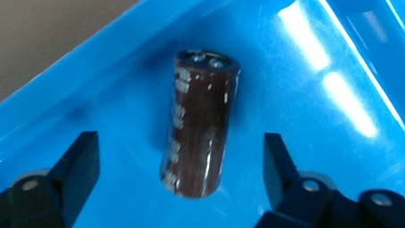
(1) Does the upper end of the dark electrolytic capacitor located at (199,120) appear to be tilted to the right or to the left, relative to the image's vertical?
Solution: Right.
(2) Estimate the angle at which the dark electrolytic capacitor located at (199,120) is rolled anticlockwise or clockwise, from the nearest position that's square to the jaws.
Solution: 10° clockwise.
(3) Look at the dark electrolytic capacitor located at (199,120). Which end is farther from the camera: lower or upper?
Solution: Lower.
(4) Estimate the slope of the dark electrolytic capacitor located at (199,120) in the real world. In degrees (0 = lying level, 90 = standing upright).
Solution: 1°.
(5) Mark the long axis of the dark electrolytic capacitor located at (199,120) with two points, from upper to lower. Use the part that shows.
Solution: (210,52) and (186,196)
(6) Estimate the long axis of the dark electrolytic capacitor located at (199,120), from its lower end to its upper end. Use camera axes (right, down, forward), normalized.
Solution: (0.15, -0.88, -0.45)
